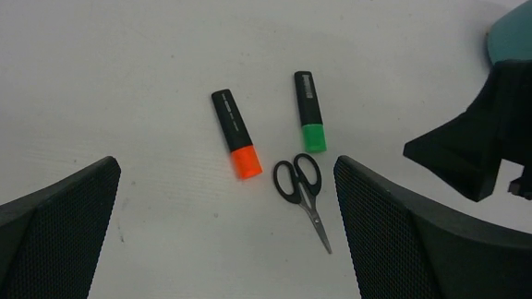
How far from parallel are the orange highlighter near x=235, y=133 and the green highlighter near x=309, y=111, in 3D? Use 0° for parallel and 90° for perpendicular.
13°.
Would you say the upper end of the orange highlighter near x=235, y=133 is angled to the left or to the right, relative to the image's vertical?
To the left.
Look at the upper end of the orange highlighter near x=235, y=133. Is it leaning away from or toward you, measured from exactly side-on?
Away from me.
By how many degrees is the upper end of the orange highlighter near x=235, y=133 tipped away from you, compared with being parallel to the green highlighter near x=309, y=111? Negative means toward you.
-5
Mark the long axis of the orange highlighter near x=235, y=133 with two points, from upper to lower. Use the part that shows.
x=220, y=90 and x=250, y=177
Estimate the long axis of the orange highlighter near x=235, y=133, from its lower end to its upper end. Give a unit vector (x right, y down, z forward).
(-0.34, -0.93, 0.15)
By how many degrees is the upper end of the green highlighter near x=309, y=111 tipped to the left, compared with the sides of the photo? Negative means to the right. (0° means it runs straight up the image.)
10
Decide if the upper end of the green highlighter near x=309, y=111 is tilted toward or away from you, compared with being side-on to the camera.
Away from me.
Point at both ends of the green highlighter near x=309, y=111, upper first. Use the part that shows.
x=302, y=70 and x=317, y=152
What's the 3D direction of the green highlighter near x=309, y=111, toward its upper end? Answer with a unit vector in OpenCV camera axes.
(-0.13, -0.96, 0.25)
